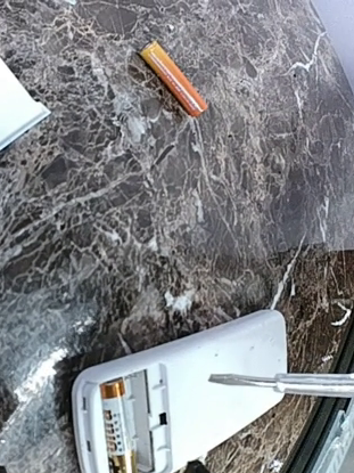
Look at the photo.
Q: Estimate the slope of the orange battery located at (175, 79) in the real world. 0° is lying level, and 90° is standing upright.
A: 1 deg
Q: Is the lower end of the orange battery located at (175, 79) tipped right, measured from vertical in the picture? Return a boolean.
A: True
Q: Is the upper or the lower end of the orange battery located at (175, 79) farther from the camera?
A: Lower
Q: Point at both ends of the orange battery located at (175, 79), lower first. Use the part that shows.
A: (201, 113) and (147, 46)
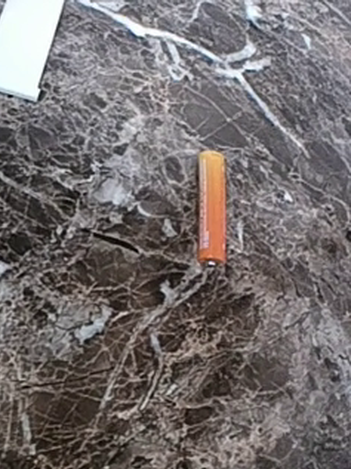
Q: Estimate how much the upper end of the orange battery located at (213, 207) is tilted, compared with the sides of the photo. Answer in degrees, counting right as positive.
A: 0
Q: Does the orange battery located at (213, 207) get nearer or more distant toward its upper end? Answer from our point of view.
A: More distant
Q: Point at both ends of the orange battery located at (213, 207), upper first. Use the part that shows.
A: (212, 151) and (211, 263)
